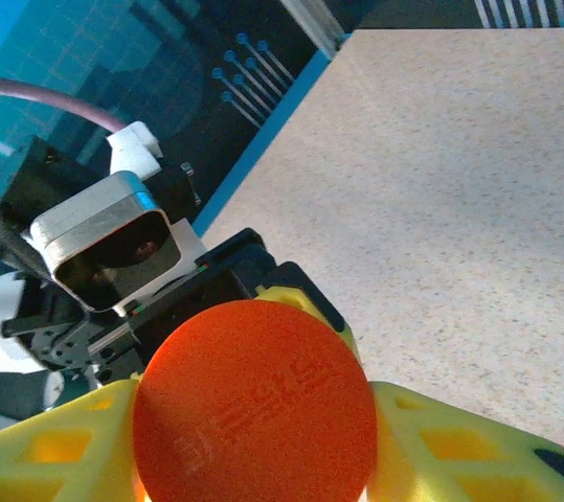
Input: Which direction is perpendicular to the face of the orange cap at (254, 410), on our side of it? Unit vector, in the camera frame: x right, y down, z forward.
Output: (0.06, -0.41, -0.91)
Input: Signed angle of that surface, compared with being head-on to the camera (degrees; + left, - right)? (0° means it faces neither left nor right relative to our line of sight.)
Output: 0
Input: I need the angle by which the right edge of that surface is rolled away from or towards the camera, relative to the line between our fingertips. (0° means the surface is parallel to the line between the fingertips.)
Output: 0 deg.
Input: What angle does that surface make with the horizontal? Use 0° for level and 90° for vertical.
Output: 43 deg.
